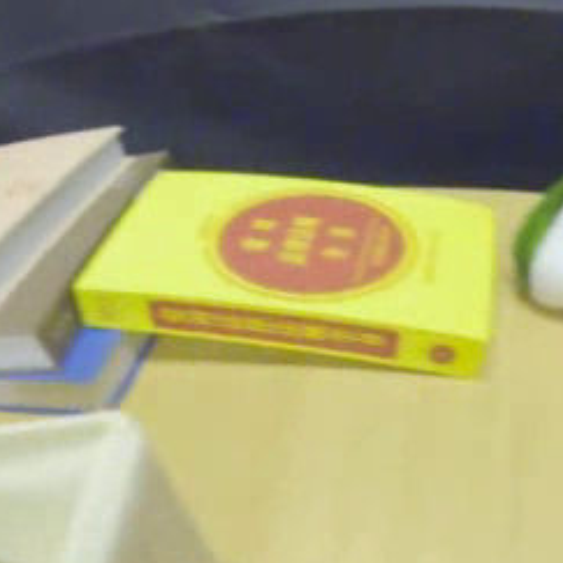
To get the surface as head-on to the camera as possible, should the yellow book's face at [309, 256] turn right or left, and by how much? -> turn it left by 2°
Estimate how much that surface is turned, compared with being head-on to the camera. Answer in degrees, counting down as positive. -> -52
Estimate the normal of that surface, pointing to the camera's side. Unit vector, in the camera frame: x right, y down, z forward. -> (0.00, -0.77, -0.64)
